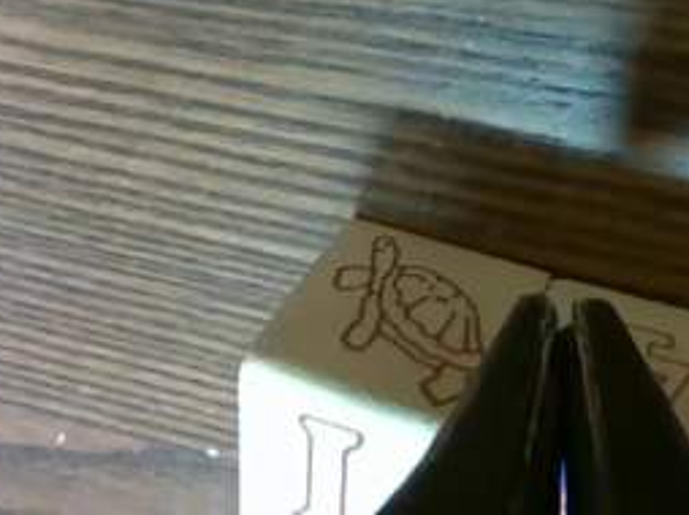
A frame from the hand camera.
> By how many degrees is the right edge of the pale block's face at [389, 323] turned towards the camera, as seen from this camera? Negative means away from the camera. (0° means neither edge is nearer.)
-3
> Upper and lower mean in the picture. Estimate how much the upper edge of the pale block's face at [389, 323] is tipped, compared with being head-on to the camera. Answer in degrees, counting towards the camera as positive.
-45
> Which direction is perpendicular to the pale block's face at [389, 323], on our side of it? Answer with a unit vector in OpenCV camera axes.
x=0.02, y=-0.76, z=-0.65
